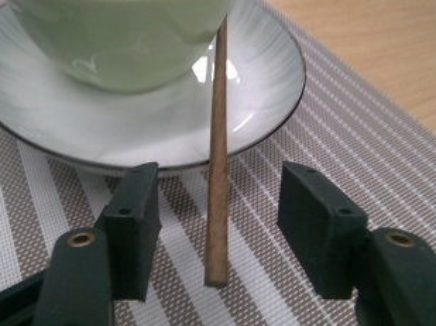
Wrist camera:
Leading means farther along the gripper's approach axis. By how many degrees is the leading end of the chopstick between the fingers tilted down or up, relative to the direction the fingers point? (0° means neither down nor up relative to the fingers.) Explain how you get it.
Ends: upper x=221, y=17; lower x=215, y=287
Axis, lower to upper (right, down, forward): x=0.02, y=-0.77, z=0.63
Fingers: x=-0.09, y=-0.28, z=0.95
Result: up by 35 degrees
